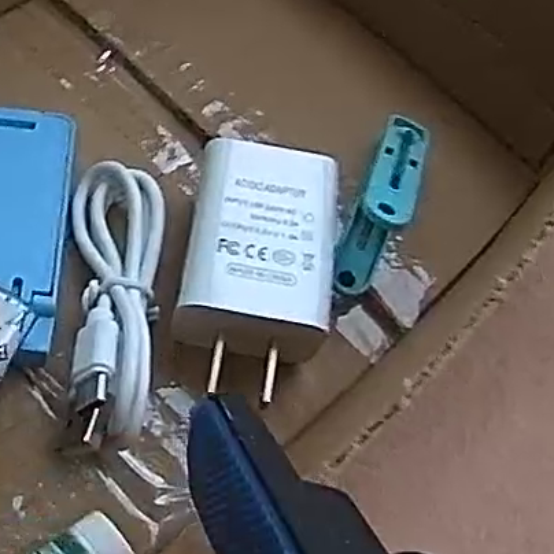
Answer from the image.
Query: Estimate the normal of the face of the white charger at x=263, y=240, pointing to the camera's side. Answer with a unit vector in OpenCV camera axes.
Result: (0.20, -0.45, -0.87)
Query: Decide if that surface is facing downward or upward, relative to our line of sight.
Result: Upward.
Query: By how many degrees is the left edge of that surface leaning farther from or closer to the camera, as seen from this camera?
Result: 12° closer to the camera.
